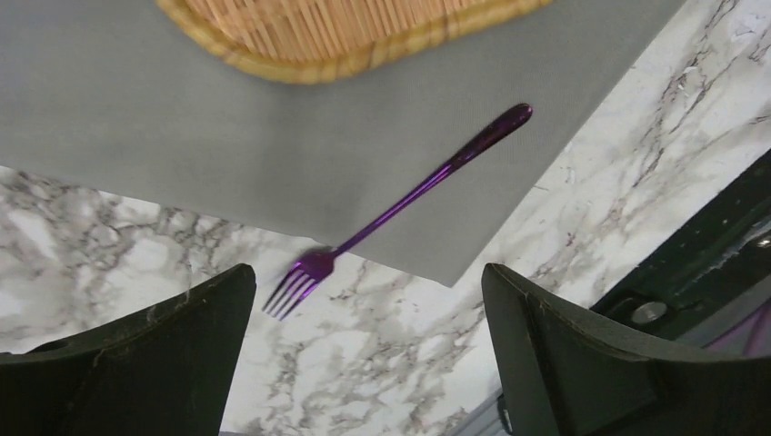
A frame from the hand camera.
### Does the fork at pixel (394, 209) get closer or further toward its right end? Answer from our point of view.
closer

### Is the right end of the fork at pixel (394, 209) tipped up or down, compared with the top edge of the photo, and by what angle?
37 deg up

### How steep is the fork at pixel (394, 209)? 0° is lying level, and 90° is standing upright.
3 deg

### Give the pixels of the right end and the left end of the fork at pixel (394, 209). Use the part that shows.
(529, 106) and (261, 309)

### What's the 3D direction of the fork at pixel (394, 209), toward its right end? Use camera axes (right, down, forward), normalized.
x=0.73, y=-0.55, z=-0.41

